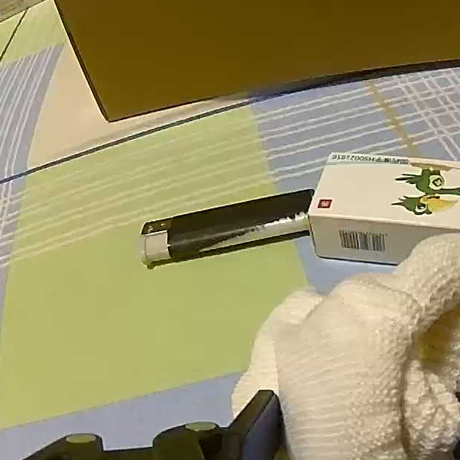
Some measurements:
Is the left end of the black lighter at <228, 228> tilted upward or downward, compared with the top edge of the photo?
Downward

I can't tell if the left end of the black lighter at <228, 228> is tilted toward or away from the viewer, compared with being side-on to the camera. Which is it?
Away from the viewer

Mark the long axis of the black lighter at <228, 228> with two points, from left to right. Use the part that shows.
<140, 248> and <317, 210>

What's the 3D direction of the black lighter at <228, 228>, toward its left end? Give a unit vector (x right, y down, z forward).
(-0.97, 0.21, 0.14)

